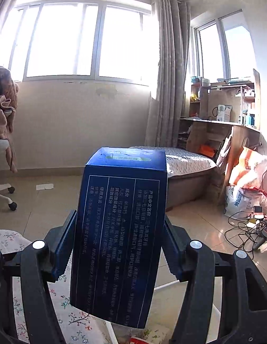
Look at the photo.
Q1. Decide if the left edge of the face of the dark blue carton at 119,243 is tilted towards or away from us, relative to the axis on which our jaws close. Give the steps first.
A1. Normal (right, down, forward): [-0.07, -0.26, -0.96]
Line between the fingertips: [1.00, 0.00, 0.09]
Result: Away

